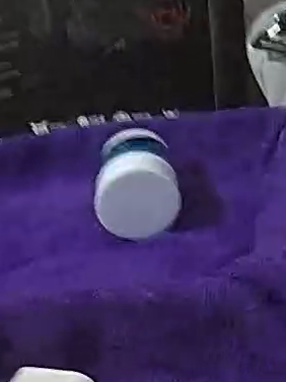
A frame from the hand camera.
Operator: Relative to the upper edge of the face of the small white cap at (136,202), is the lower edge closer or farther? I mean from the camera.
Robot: Farther.
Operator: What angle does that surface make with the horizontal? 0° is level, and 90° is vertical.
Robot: 87°.
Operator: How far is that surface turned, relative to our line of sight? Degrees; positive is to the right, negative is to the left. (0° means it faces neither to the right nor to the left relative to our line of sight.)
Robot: 0
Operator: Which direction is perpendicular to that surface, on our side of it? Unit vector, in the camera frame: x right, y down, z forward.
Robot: x=0.02, y=0.28, z=-0.96
